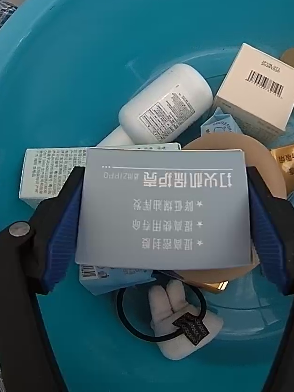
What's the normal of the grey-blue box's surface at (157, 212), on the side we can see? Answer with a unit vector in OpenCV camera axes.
x=-0.05, y=-0.20, z=-0.98
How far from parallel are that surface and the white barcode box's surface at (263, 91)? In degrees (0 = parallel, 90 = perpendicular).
6 degrees
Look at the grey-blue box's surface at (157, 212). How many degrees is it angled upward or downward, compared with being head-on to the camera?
8 degrees up
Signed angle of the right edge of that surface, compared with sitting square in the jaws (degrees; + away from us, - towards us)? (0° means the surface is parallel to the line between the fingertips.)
0
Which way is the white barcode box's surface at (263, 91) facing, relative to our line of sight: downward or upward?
up
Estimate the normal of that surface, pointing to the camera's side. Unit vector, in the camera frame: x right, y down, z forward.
x=-0.04, y=-0.09, z=-1.00
